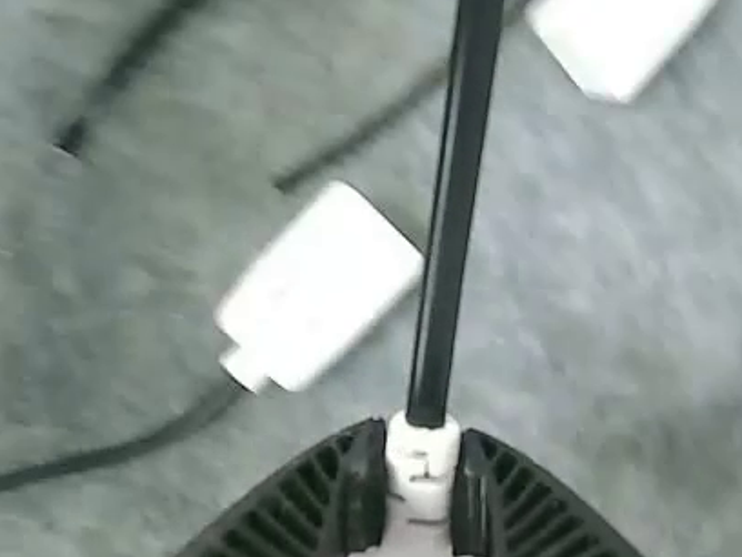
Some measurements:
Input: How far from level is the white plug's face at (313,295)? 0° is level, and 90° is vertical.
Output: 5°
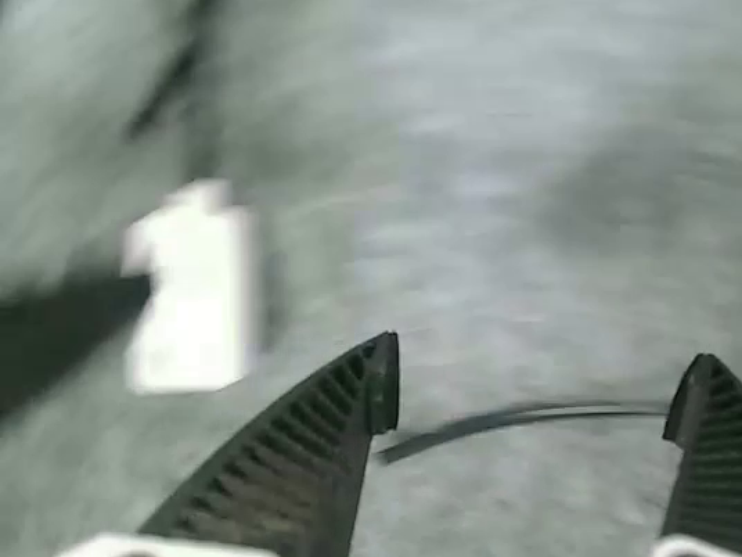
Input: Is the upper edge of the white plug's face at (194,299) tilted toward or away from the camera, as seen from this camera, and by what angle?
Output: 12° toward the camera
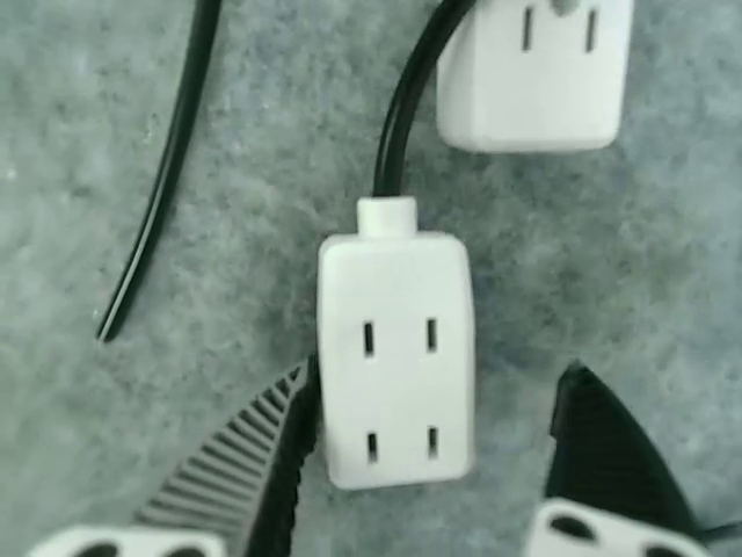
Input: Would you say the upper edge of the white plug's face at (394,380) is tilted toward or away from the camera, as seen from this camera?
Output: toward the camera
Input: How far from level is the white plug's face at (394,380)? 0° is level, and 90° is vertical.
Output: 6°
